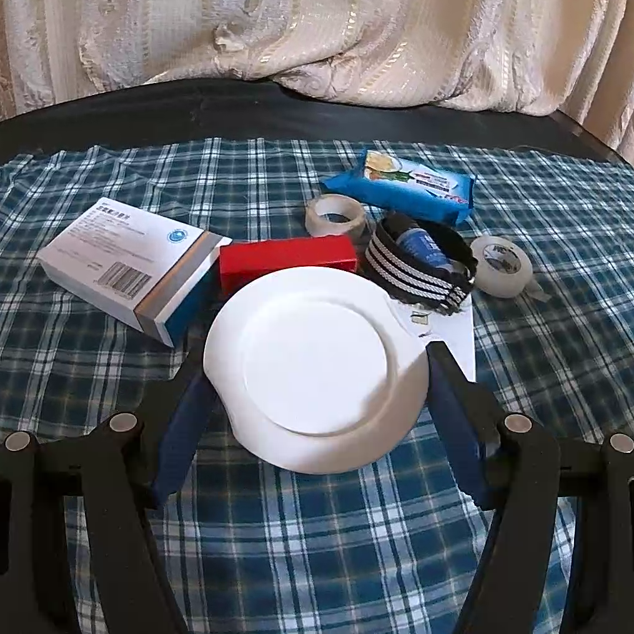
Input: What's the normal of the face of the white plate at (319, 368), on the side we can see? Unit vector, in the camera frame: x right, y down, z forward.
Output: (0.09, -0.47, -0.88)
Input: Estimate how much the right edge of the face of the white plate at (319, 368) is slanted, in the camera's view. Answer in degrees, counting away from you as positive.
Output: 6
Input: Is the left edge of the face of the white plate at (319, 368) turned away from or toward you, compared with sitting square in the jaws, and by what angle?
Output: 5° toward me
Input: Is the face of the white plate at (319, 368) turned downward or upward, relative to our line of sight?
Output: Upward
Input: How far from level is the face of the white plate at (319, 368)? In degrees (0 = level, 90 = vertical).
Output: 10°
